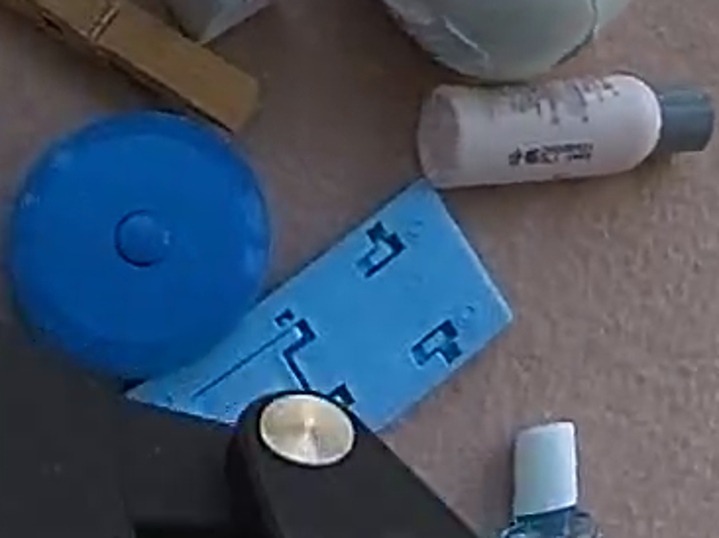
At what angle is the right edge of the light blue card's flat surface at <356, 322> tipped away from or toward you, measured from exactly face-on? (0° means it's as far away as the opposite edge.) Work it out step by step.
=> Normal (right, down, forward): (0.31, -0.08, -0.95)
Result: away from me by 18 degrees
